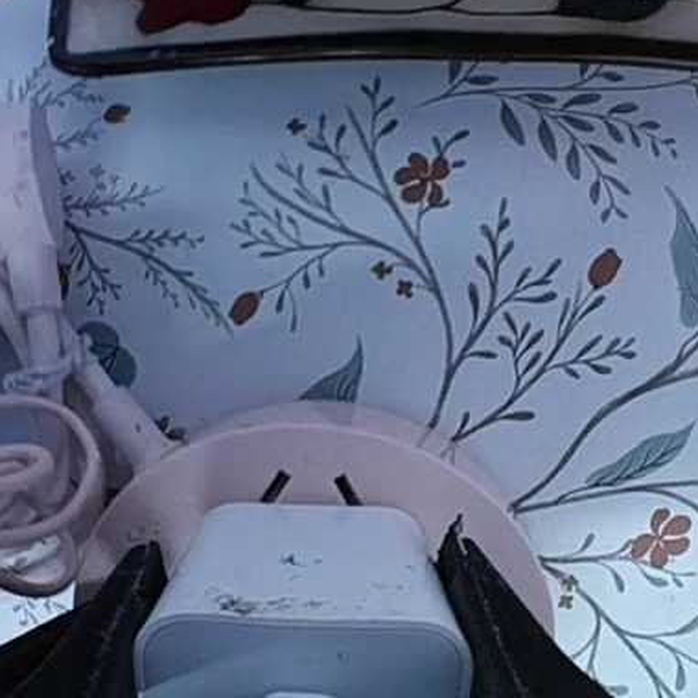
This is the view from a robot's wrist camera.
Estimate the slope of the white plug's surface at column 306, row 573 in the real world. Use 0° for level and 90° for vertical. 85 degrees.
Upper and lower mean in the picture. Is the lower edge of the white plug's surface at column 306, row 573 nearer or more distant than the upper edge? Nearer.
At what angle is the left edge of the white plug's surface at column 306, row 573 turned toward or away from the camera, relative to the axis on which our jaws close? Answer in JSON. {"direction": "toward", "degrees": 4}
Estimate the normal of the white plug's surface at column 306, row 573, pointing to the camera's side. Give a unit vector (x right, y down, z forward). [0.05, -0.99, -0.14]
